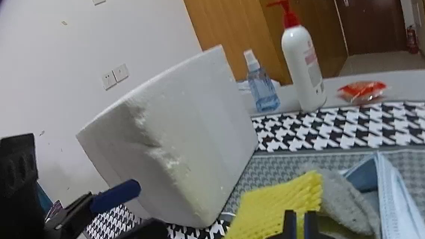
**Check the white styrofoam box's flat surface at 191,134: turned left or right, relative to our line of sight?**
Right.

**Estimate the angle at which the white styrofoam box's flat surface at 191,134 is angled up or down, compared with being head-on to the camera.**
Up by 11°.

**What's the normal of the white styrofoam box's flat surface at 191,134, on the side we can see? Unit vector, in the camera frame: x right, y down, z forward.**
x=0.76, y=-0.16, z=-0.63

